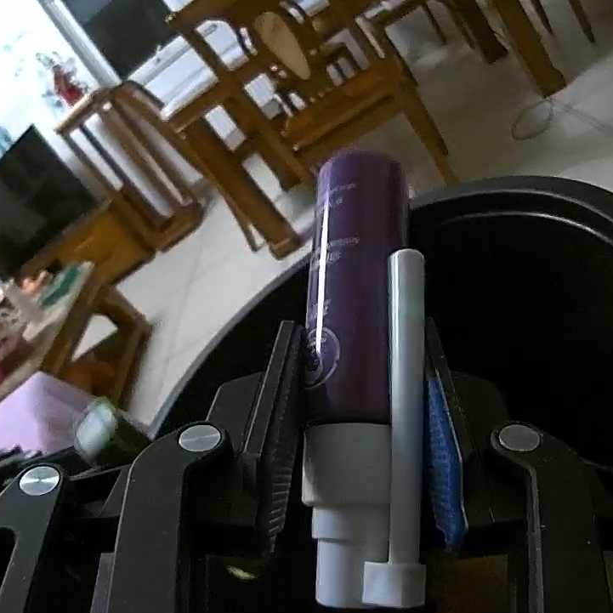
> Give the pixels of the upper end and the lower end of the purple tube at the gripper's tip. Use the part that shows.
(366, 151) and (340, 426)
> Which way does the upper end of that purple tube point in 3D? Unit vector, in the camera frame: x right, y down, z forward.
x=0.13, y=-0.89, z=0.43
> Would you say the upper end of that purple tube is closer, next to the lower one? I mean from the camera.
no
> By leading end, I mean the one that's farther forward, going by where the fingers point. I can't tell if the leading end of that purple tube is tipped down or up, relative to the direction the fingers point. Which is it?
up
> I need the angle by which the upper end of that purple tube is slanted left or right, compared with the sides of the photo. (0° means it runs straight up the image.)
6° right
